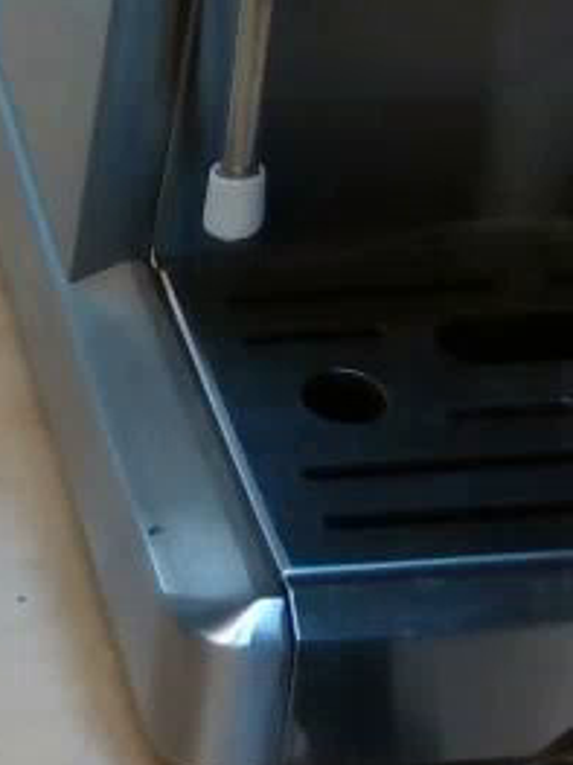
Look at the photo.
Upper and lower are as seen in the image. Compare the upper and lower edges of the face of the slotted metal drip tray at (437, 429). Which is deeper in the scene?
upper
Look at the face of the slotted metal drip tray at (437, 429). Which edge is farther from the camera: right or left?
right
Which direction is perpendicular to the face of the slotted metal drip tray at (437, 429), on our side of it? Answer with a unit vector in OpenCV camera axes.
x=0.19, y=-0.77, z=-0.61
